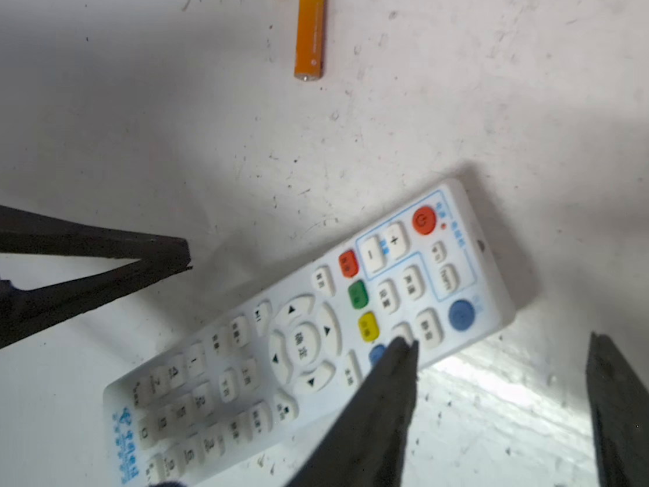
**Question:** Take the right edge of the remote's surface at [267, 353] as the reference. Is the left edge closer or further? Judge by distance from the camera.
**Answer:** further

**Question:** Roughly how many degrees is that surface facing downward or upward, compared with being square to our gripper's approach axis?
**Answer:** up by 37 degrees

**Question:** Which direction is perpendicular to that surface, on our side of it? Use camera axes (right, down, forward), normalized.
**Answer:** x=-0.65, y=0.05, z=-0.76

